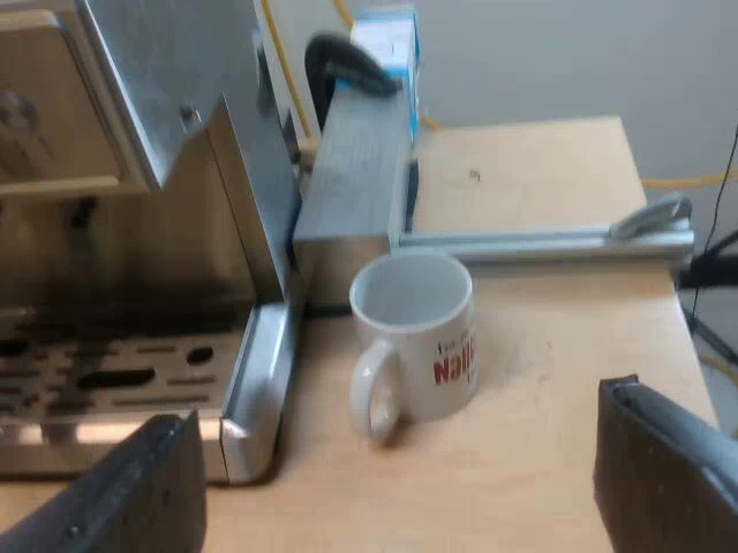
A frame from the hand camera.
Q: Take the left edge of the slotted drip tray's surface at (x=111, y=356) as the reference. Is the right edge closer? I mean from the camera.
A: yes
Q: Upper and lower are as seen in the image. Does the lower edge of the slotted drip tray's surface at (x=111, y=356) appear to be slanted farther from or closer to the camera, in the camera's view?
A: closer
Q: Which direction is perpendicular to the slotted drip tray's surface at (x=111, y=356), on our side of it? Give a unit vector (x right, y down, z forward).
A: x=-0.14, y=-0.76, z=-0.63
